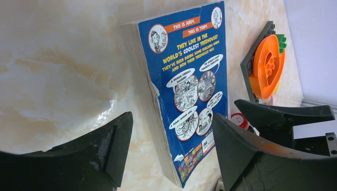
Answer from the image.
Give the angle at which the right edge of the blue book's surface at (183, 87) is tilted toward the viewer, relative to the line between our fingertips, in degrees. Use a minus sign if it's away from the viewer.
-44

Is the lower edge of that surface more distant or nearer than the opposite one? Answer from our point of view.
More distant.

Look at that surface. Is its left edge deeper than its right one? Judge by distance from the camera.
No.

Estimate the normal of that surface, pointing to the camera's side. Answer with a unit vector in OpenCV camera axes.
x=0.69, y=0.22, z=-0.69

